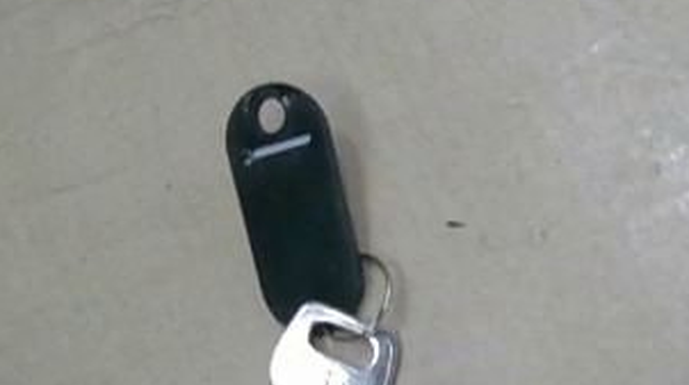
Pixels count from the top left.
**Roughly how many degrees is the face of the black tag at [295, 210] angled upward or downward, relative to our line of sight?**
Upward by 3°

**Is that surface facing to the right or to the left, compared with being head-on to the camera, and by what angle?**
To the left by 29°

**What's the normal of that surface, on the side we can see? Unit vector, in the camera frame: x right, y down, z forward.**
(-0.44, -0.07, -0.89)

